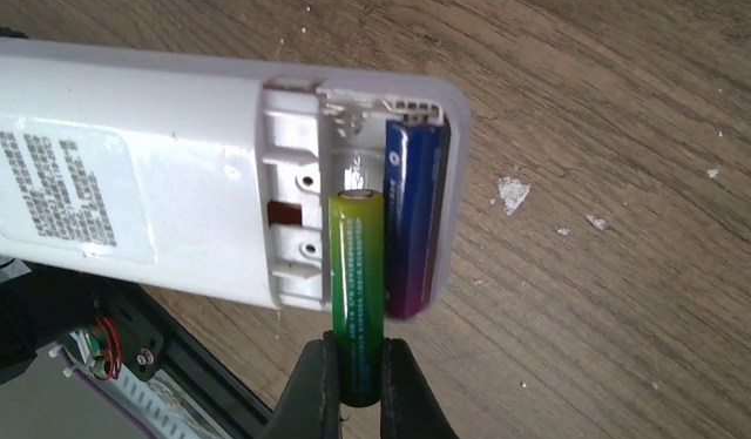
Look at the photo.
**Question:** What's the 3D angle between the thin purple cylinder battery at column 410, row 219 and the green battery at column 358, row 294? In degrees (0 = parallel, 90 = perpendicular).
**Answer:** 5 deg

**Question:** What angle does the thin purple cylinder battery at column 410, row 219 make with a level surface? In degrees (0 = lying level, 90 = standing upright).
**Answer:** 9 deg

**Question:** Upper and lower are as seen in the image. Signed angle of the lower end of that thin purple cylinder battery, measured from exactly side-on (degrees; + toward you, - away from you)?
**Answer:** -29

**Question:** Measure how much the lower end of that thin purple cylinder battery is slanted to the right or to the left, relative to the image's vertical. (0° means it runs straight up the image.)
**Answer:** To the left by 3 deg

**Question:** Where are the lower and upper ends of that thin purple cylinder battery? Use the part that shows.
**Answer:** column 404, row 318 and column 415, row 122

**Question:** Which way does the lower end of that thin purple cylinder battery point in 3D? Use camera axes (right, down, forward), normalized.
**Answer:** (-0.02, 0.89, 0.46)

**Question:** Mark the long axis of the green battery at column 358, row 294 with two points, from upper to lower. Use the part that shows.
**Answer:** column 355, row 190 and column 361, row 406

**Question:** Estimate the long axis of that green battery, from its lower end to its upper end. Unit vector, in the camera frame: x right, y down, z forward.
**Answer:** (-0.01, -0.92, -0.39)

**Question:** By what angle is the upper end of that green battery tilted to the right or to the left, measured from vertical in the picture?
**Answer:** To the left by 2 deg

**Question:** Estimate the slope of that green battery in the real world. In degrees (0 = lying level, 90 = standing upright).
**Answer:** 5 deg

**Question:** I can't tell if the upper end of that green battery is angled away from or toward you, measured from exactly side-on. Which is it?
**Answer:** Toward me

